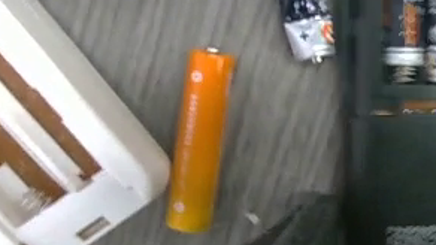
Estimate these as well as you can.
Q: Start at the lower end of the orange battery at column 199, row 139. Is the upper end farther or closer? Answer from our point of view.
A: closer
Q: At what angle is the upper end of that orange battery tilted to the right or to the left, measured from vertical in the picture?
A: 7° to the right
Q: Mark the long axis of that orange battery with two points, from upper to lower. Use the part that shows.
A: column 210, row 48 and column 188, row 232
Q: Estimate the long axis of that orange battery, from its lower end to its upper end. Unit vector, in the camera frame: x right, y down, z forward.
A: (0.12, -0.98, -0.15)
